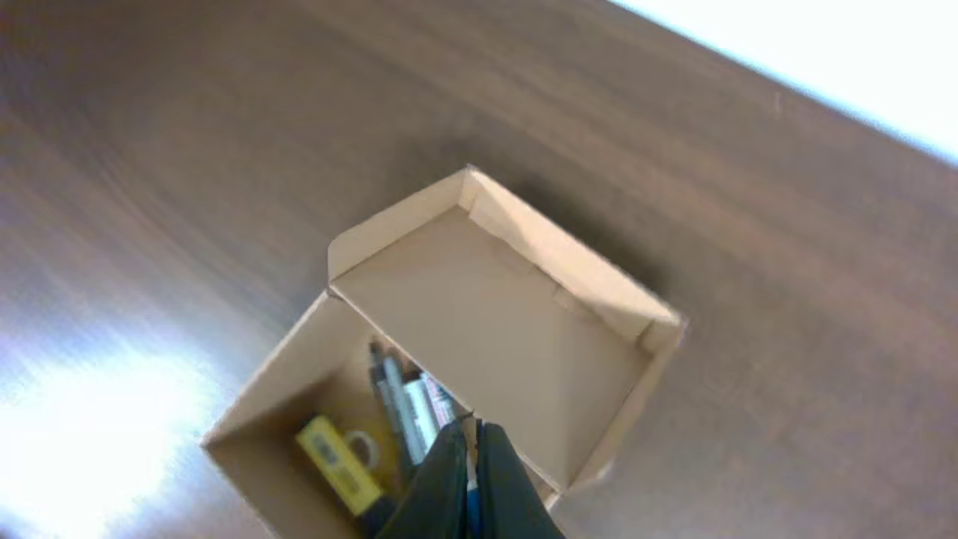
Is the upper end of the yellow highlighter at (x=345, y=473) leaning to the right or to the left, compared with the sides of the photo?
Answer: left
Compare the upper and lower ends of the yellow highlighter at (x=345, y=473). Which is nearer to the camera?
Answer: lower
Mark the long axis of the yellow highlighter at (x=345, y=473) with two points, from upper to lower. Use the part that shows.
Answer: (x=307, y=423) and (x=384, y=524)
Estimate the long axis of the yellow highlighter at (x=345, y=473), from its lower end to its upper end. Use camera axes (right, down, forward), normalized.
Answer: (-0.68, -0.68, 0.27)
